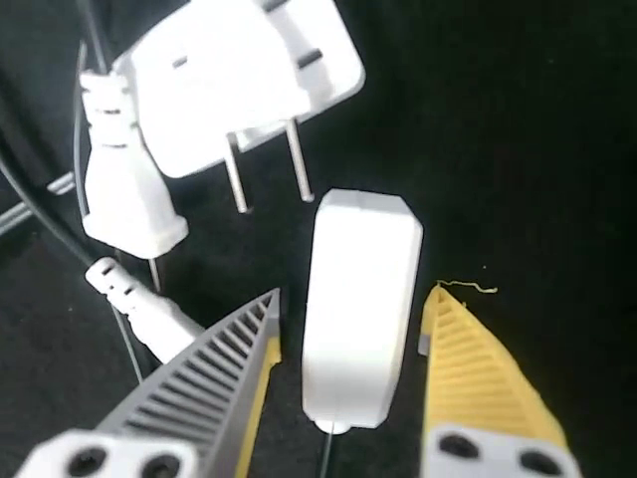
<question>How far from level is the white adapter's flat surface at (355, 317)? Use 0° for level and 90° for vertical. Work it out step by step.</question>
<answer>Normal (right, down, forward): x=-0.09, y=0.24, z=-0.97
Up: x=-0.02, y=0.25, z=-0.97
Result: 4 degrees</answer>
